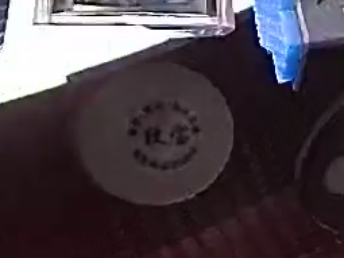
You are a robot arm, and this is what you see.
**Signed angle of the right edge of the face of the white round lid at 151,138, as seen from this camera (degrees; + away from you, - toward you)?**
14

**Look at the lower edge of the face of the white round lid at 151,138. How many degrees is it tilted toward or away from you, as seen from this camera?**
5° away

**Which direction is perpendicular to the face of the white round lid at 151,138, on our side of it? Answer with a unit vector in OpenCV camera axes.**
x=0.26, y=0.08, z=-0.96

